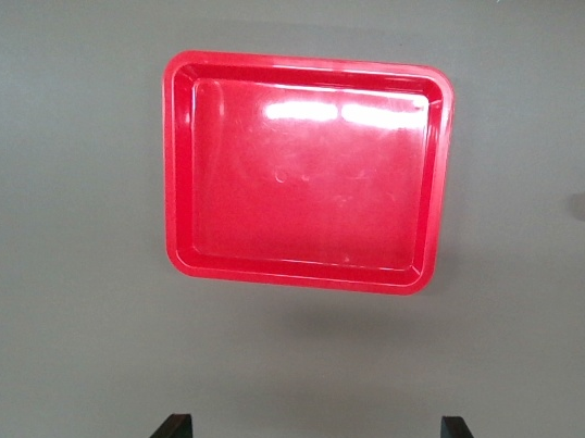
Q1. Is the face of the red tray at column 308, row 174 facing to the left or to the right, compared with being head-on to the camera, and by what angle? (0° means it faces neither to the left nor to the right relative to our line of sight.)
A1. 8 degrees left.

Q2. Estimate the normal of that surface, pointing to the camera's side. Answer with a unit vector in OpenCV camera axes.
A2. (-0.17, 0.12, -0.98)

